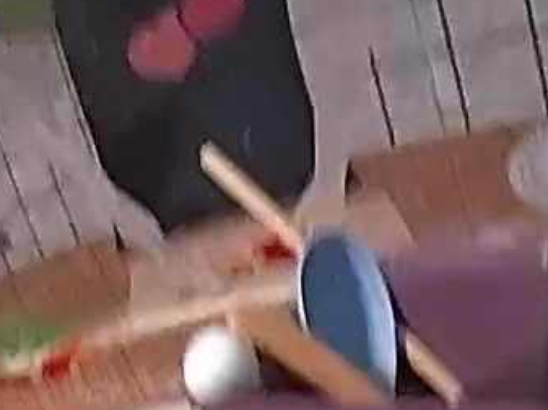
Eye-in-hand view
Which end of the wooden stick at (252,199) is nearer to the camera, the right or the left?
the right end
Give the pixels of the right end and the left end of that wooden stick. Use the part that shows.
(306,249) and (198,150)
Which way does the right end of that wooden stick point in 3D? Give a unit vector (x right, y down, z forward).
[0.70, 0.65, -0.29]
